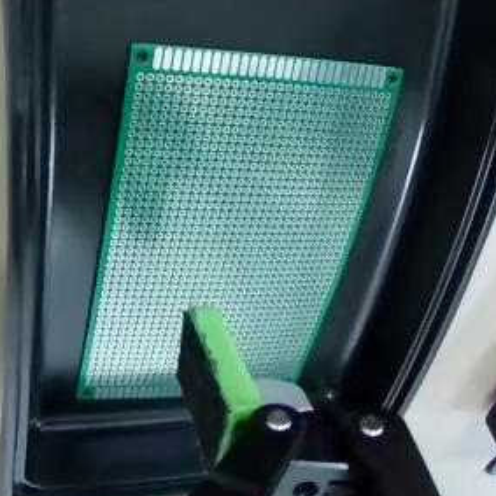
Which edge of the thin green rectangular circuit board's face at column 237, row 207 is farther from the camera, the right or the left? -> the right edge
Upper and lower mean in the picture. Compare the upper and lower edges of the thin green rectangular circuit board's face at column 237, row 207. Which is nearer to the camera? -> the upper edge
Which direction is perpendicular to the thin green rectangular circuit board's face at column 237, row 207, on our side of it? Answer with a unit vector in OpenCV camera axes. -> [0.33, 0.56, -0.76]
